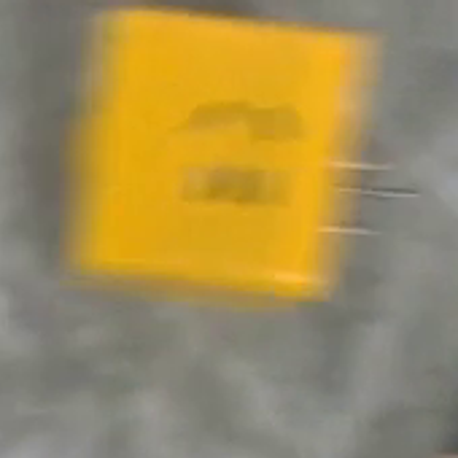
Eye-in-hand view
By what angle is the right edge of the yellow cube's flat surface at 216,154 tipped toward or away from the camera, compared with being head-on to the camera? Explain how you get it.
Normal (right, down, forward): (0.17, -0.12, -0.98)
Result: 9° away
